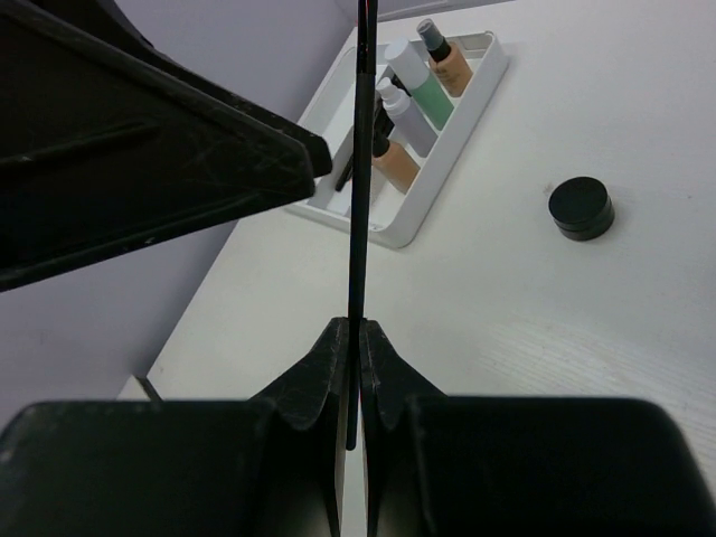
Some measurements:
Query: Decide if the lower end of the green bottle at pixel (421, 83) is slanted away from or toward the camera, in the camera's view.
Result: Away from the camera
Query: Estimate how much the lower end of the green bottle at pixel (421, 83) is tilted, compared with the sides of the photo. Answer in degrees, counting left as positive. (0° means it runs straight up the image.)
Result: -35
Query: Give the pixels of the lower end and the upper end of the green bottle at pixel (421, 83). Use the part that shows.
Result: (449, 123) and (392, 42)
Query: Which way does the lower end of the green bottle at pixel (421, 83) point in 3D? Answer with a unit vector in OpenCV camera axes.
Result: x=0.60, y=0.48, z=0.63
